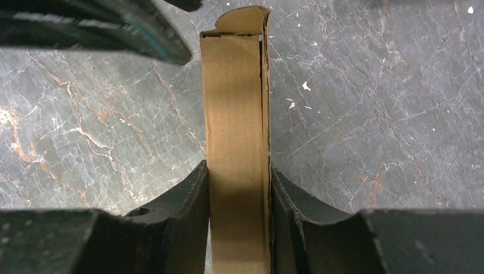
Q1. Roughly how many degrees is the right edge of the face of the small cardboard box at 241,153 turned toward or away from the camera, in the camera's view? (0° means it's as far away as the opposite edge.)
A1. 6° toward

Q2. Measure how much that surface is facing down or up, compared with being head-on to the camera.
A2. 7° down

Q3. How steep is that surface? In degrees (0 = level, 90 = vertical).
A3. 9°

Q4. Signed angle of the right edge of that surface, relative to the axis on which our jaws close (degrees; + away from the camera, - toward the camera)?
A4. -6

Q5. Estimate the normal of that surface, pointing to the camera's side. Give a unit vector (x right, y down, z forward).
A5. x=-0.10, y=0.06, z=-0.99

